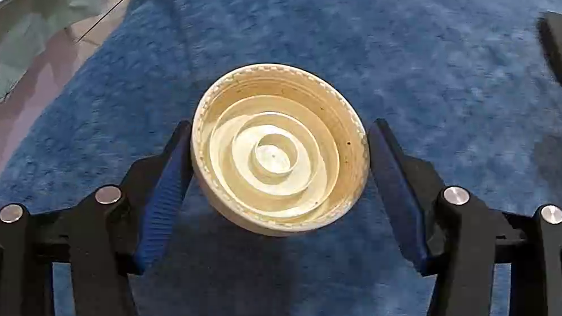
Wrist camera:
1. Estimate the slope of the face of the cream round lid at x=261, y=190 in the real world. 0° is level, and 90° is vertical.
11 degrees.
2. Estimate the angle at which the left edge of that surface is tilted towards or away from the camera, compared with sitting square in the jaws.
13 degrees towards.
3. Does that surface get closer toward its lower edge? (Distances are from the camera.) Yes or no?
Yes.
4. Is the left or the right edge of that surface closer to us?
Left.
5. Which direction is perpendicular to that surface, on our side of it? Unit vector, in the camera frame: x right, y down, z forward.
x=0.24, y=-0.36, z=-0.90
